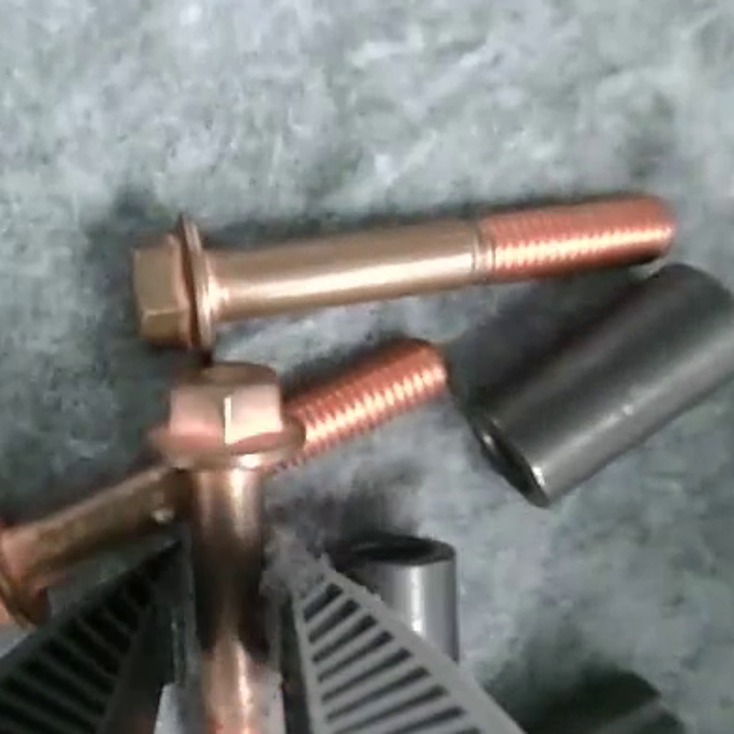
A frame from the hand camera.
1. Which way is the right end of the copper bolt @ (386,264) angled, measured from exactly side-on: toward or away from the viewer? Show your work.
Ends: right (674,220); left (136,302)
Axis, left to right (right, down, forward): (0.94, -0.15, 0.29)
Result: away
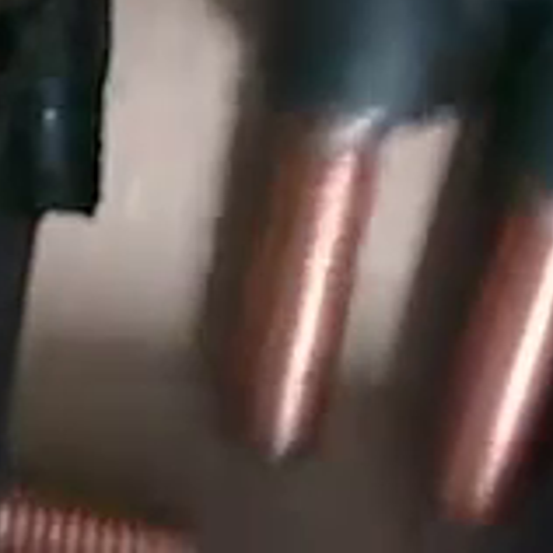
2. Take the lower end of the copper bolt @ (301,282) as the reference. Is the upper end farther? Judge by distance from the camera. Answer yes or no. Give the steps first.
Ends: upper (333,119); lower (266,458)
Axis, lower to upper (right, down, forward): (0.21, -0.96, -0.21)
Result: no
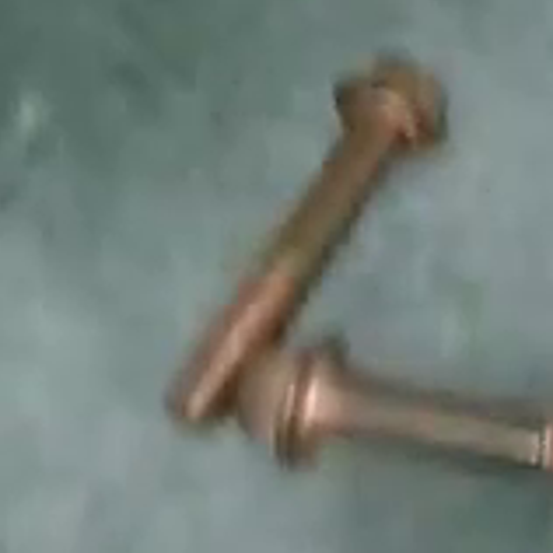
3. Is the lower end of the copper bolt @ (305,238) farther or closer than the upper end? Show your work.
Ends: lower (182,421); upper (421,68)
Axis, upper to lower (right, down, forward): (-0.46, 0.77, -0.45)
Result: closer
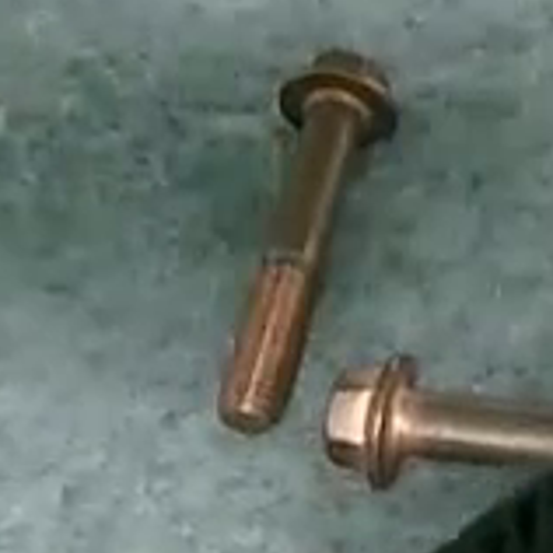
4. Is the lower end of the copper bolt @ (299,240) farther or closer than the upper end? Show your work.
Ends: lower (242,432); upper (353,53)
Axis, upper to lower (right, down, forward): (-0.22, 0.79, -0.57)
Result: closer
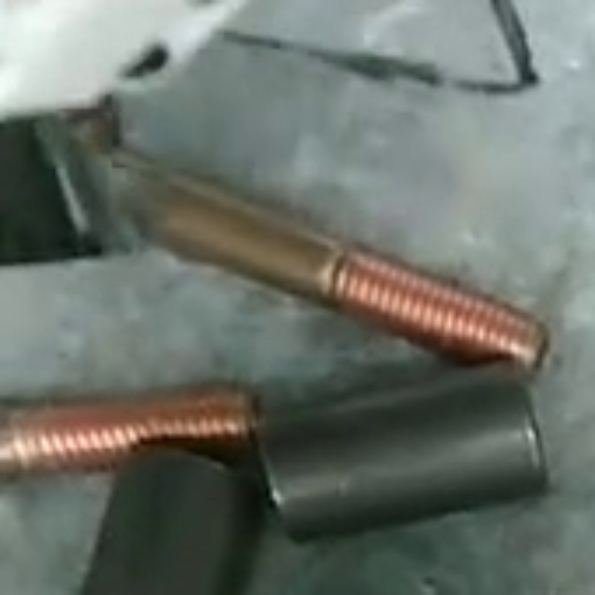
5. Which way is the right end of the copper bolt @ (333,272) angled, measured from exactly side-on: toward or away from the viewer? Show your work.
Ends: right (543,356); left (101,180)
Axis, left to right (right, down, forward): (0.88, 0.32, -0.35)
Result: toward
